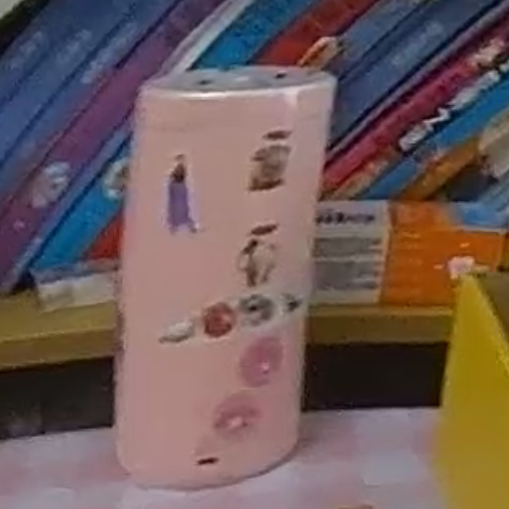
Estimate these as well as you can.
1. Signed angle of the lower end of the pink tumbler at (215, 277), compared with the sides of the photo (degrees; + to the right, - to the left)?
-5
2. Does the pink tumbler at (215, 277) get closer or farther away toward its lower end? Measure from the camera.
farther away
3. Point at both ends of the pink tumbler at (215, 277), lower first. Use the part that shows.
(206, 487) and (241, 68)
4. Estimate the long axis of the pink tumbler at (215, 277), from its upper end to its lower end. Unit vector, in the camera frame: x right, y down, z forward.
[-0.03, 0.96, 0.26]
